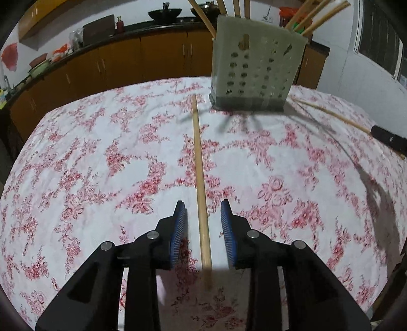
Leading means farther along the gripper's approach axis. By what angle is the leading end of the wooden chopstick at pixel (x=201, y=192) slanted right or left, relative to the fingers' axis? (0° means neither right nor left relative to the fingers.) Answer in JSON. {"direction": "left", "degrees": 5}
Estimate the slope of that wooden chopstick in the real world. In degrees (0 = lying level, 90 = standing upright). 0°
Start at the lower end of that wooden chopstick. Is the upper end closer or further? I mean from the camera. further
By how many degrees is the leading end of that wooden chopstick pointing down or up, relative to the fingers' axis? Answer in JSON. {"direction": "up", "degrees": 36}
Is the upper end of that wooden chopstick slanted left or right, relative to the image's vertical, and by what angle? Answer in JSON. {"direction": "left", "degrees": 4}
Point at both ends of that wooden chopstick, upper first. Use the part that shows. (x=194, y=94) and (x=209, y=289)
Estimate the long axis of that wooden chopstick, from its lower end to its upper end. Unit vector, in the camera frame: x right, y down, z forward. (-0.08, -0.78, 0.62)
